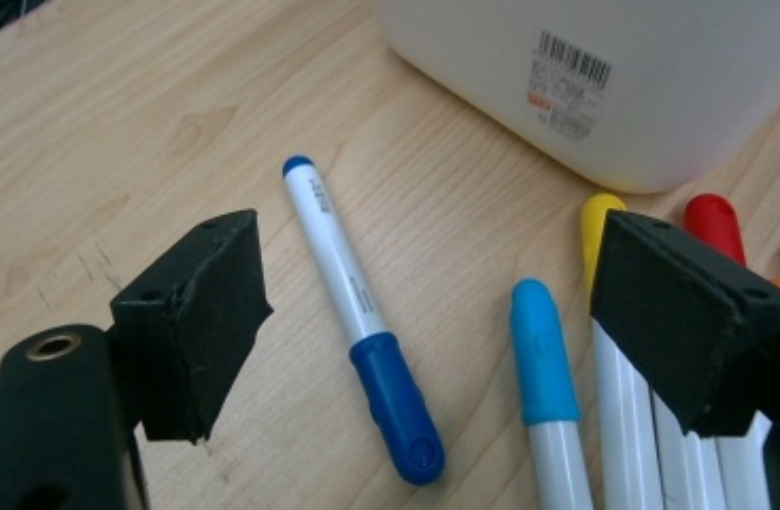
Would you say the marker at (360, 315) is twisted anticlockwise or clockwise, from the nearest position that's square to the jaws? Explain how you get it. Ends: upper (293, 157); lower (430, 482)
Axis, lower to upper (right, down, forward): (-0.39, -0.80, 0.46)
Fingers: (0.02, -0.30, 0.95)
Result: Anticlockwise.
